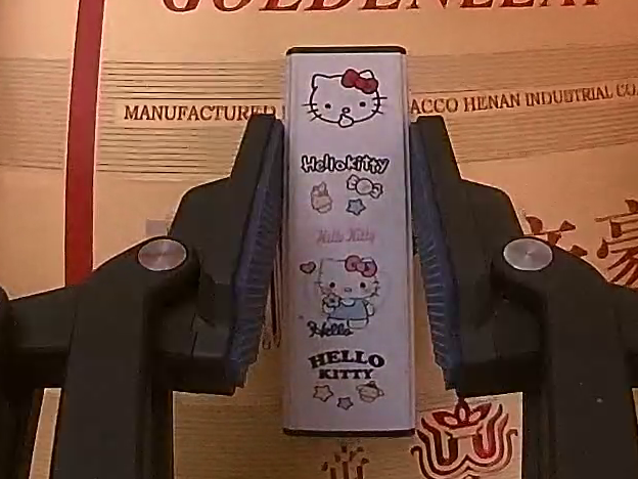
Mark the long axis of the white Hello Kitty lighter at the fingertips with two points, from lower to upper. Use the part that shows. (345, 437) and (350, 45)
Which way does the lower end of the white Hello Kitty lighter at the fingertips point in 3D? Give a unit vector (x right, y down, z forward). [-0.02, 1.00, -0.05]
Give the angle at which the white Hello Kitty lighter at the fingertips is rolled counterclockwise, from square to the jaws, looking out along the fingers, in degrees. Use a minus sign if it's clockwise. -1
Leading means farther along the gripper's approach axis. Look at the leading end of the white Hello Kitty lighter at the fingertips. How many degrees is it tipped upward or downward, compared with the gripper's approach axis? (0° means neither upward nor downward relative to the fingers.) 48° up
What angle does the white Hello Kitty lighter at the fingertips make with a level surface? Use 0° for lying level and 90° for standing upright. 0°
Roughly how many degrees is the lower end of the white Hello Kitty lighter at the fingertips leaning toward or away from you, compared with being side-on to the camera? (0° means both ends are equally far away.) 3° toward
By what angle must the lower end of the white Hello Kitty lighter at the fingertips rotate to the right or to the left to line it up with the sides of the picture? Turn it 1° right
